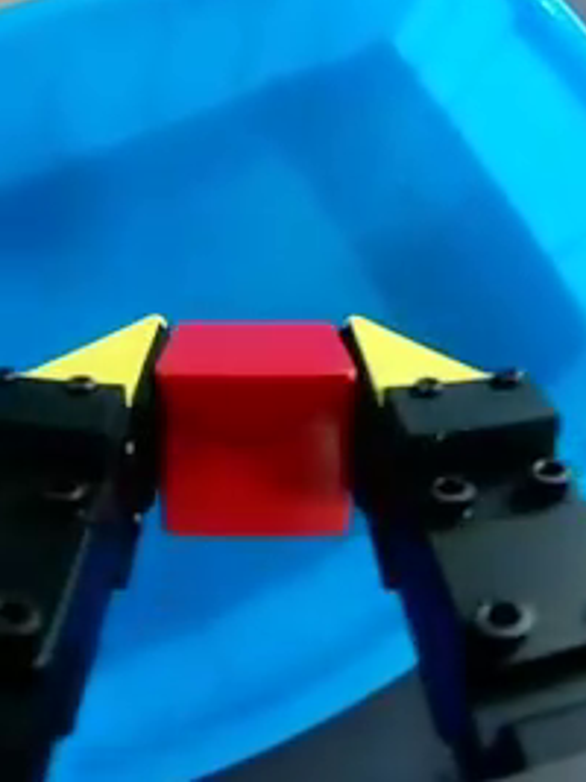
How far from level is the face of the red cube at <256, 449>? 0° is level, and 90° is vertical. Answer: 26 degrees
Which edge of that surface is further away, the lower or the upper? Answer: lower
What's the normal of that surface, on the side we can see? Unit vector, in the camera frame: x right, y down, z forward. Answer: (0.05, 0.28, -0.96)
